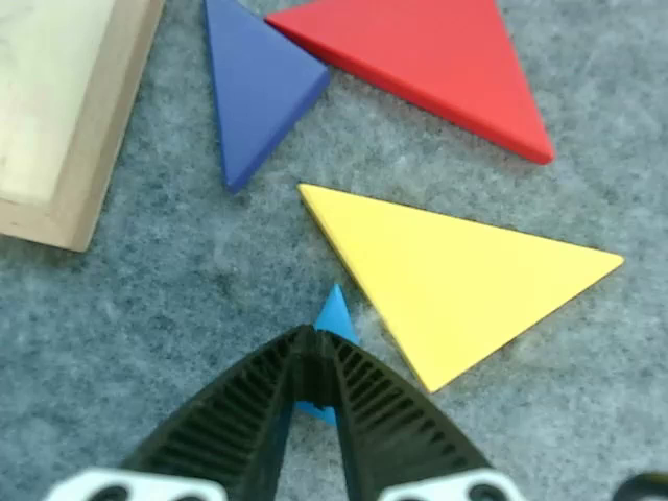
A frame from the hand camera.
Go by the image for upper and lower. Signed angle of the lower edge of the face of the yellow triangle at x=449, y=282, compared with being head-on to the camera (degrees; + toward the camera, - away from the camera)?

6

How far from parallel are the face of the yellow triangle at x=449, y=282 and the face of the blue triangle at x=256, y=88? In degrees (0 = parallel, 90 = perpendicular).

1 deg

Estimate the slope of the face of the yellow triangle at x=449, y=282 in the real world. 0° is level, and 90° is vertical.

1 deg

